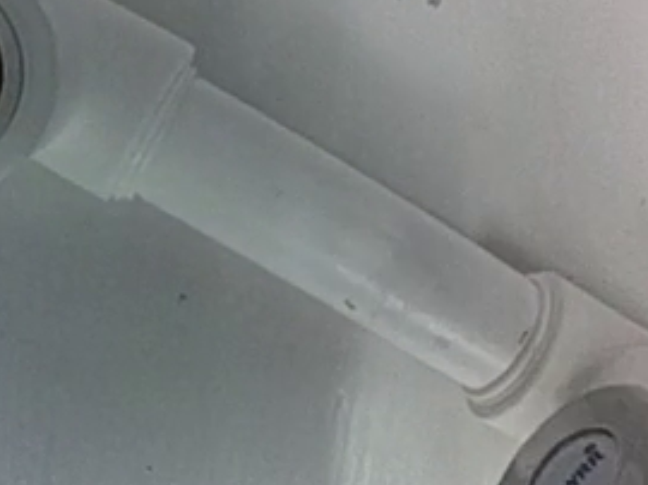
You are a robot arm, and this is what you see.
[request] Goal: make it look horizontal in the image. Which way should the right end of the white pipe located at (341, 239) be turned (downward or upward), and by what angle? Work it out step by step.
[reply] Ends: right (518, 352); left (161, 131)
Result: turn it up by 32°
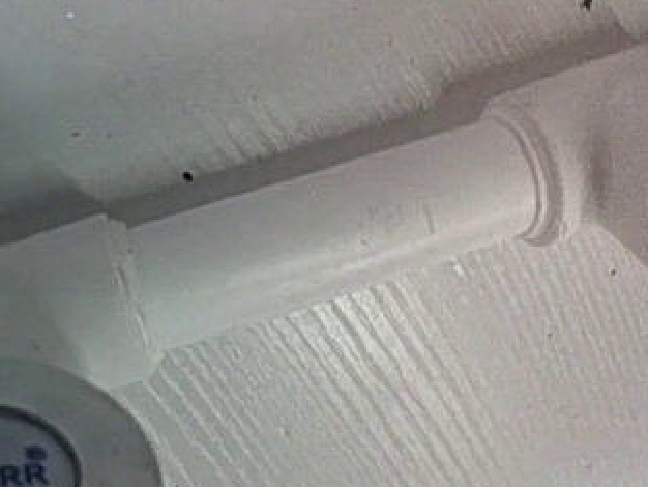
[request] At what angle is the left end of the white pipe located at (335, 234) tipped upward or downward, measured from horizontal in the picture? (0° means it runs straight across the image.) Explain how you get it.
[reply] Ends: left (138, 298); right (531, 164)
Result: down by 19°
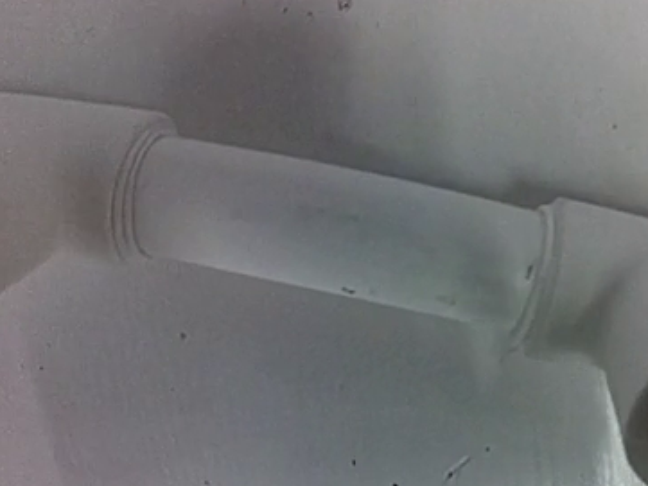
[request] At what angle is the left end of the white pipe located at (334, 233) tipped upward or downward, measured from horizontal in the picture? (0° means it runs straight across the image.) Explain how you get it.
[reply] Ends: left (133, 189); right (532, 281)
Result: up by 13°
